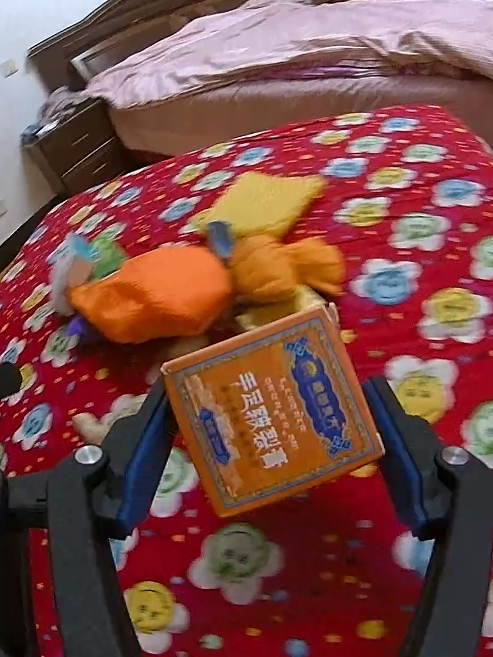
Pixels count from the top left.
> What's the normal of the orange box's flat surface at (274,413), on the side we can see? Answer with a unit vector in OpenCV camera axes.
(-0.09, -0.19, -0.98)
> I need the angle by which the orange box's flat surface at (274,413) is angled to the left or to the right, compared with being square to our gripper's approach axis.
2 degrees to the left
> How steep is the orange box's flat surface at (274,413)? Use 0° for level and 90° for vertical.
31 degrees
